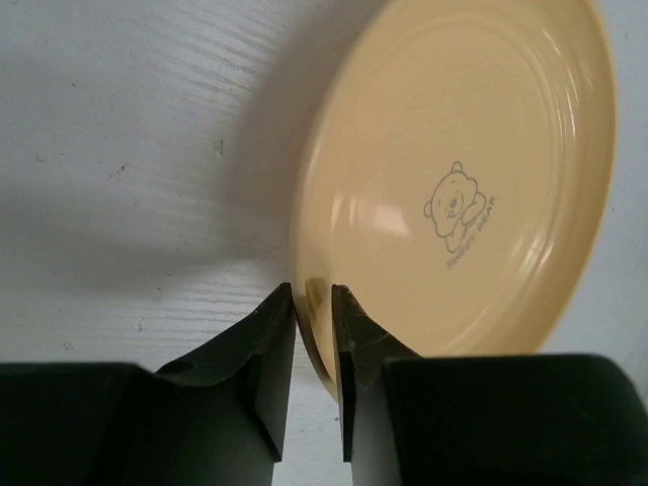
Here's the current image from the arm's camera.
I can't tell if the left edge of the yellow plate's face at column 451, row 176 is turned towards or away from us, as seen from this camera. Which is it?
towards us
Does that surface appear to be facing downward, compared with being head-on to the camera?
yep
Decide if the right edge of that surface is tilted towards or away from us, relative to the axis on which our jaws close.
away from us
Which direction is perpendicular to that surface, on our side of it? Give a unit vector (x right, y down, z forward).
(0.43, 0.29, -0.85)
